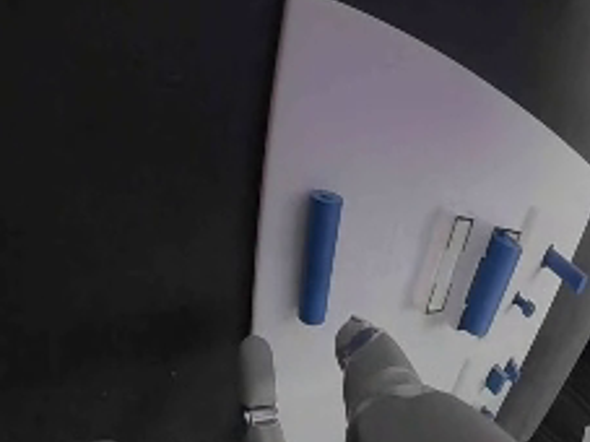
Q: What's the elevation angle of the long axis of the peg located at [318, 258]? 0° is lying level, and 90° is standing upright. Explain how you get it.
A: Ends: lower [310, 324]; upper [326, 190]
Axis, upper to lower (right, down, forward): [-0.11, 0.95, 0.31]
Up: [0.46, 0.33, -0.83]
Result: 1°
